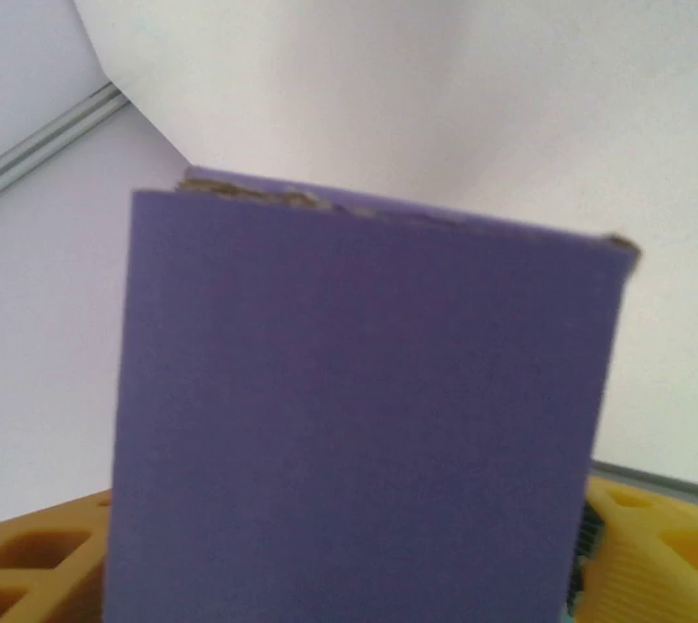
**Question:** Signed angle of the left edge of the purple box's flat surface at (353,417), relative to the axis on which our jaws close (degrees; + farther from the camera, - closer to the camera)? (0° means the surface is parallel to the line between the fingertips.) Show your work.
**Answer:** Normal (right, down, forward): (0.03, 0.15, -0.99)
Line between the fingertips: (1.00, -0.01, -0.05)
Result: -4

